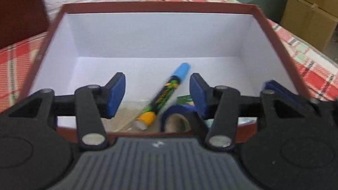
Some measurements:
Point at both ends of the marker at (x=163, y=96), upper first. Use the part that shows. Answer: (x=187, y=63) and (x=138, y=128)
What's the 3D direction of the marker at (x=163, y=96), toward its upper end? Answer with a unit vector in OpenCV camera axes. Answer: x=0.48, y=-0.68, z=0.55
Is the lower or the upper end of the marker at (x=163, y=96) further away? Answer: Upper.
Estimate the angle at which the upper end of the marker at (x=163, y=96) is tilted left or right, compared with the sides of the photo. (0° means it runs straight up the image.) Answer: 37° right.
